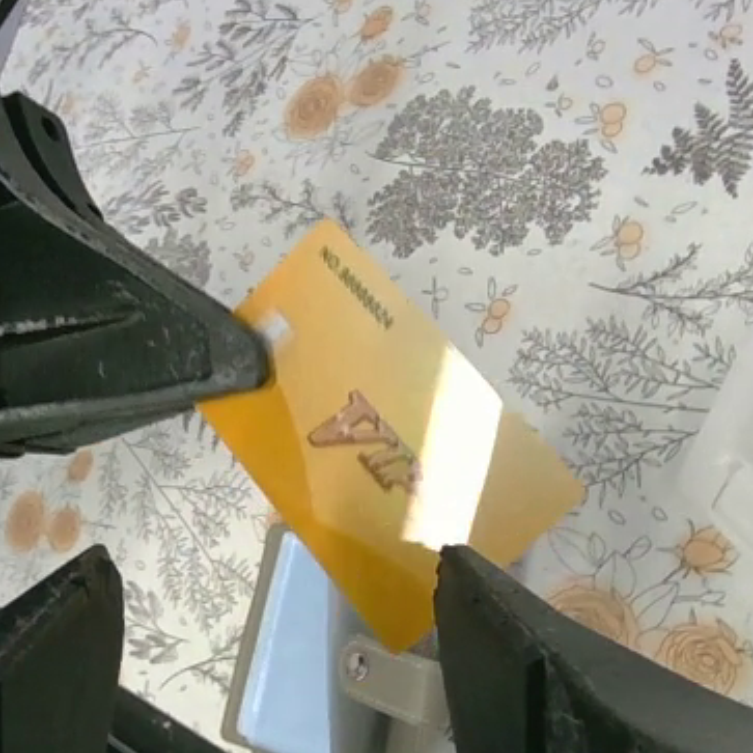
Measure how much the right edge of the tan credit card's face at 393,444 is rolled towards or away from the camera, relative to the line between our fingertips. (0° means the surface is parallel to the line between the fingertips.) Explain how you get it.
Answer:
Normal (right, down, forward): x=-0.33, y=-0.17, z=-0.93
Line between the fingertips: x=1.00, y=0.00, z=0.09
Result: Towards the camera by 24°.
